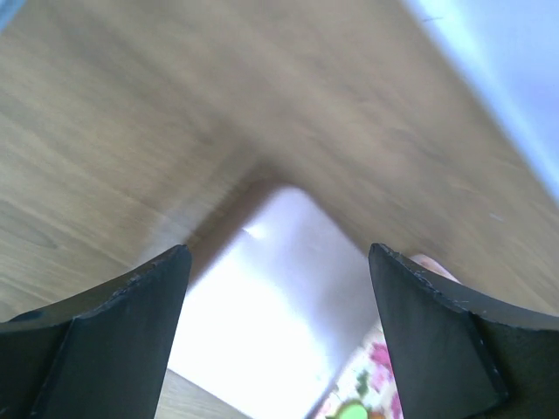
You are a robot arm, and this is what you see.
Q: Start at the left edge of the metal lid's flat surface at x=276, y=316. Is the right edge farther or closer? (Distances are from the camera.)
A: Farther
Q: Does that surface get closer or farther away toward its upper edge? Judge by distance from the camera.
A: Closer
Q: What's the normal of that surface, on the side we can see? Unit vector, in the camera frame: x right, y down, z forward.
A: (0.36, 0.15, -0.92)
